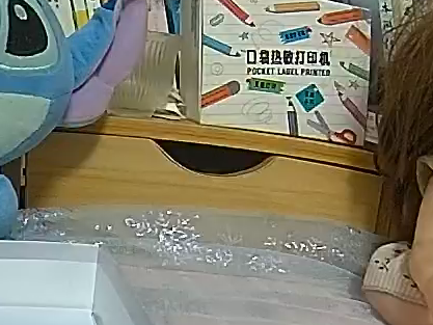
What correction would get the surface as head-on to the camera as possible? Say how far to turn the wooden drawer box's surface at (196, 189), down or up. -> Turn it down by 1°
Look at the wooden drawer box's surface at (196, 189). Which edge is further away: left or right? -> Right
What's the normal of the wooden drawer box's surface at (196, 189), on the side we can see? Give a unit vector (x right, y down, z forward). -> x=0.27, y=-0.04, z=-0.96
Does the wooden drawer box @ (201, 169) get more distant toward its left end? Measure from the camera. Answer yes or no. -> No
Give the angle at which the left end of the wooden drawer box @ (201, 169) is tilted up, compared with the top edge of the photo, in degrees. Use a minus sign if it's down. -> 4
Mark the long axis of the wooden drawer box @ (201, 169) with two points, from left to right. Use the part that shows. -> (22, 164) and (378, 187)
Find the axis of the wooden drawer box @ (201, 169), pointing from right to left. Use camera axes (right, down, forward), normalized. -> x=-0.96, y=-0.04, z=-0.27
